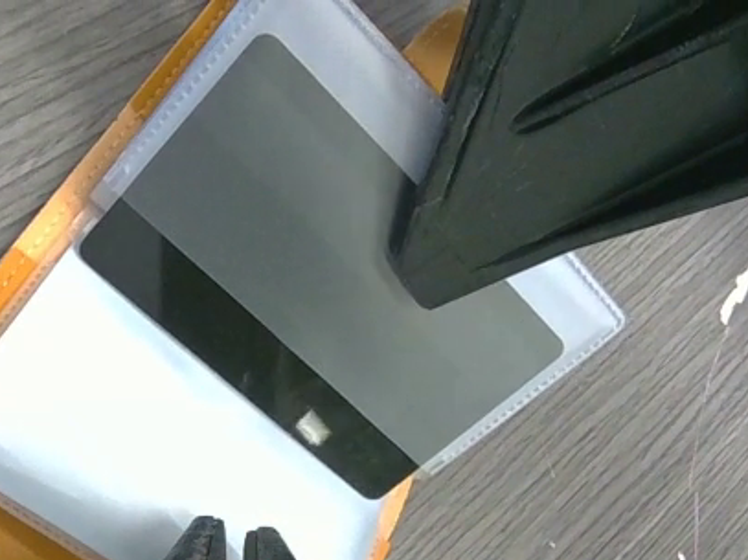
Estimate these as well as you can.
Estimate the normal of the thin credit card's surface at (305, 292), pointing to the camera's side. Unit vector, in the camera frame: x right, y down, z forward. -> [0.07, 0.30, -0.95]
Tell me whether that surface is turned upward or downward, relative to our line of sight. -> down
